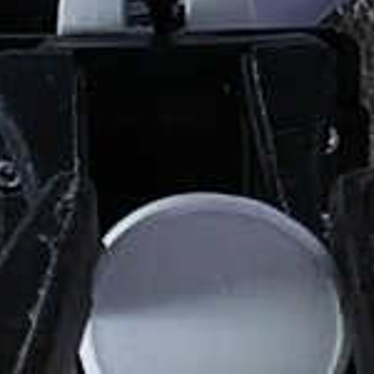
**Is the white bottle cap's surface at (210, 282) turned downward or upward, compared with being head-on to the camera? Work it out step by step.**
Normal (right, down, forward): (-0.11, 0.20, -0.97)
Result: down

